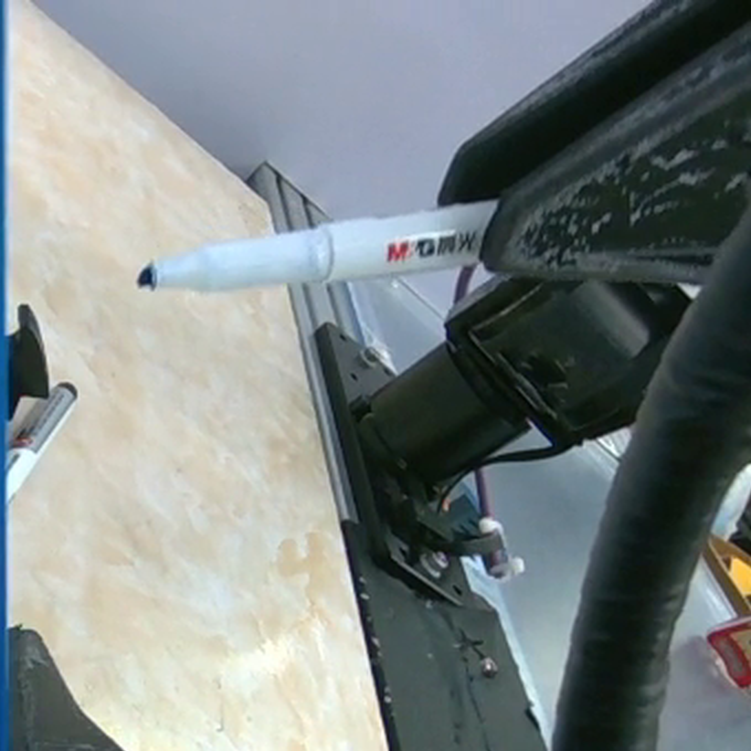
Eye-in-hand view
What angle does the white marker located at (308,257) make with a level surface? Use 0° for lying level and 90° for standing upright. 42°
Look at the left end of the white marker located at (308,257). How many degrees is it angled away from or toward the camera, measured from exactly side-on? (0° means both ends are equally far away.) 19° toward the camera
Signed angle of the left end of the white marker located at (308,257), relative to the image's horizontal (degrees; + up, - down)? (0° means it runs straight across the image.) -7
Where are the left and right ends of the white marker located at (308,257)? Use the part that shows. (139,279) and (496,233)
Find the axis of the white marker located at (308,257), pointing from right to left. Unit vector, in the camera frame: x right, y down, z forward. (-0.93, 0.10, -0.36)
